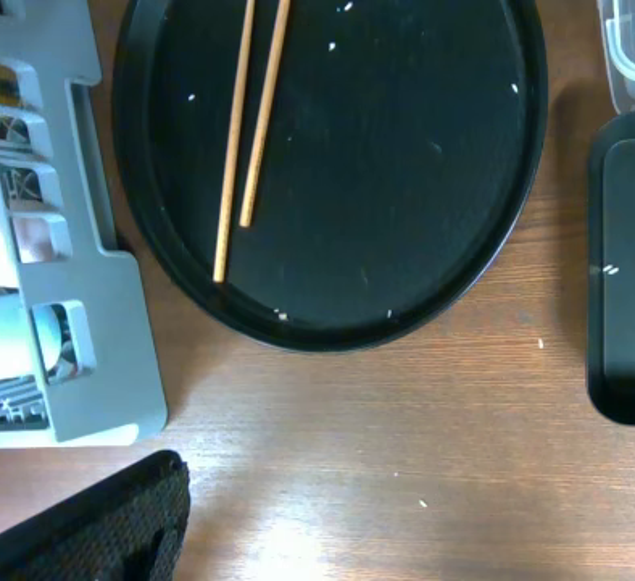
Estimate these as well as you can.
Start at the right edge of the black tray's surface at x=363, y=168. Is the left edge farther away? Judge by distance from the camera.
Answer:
yes
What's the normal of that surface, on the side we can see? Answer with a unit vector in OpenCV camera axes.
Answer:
x=-0.51, y=0.13, z=-0.85
